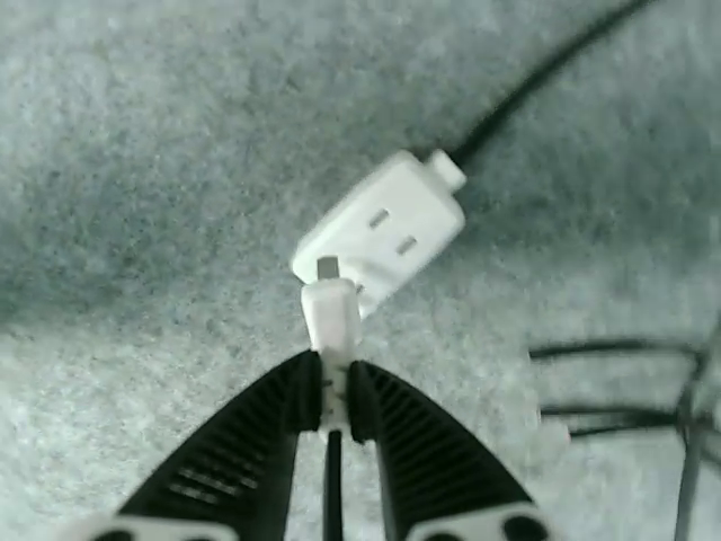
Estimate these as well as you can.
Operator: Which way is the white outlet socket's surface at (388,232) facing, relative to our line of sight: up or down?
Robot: down
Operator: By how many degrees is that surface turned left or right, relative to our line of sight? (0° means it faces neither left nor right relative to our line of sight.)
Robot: 5° right
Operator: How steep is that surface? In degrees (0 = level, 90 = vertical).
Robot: 3°
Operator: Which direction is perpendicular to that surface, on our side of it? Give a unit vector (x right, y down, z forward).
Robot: x=0.03, y=0.39, z=-0.92
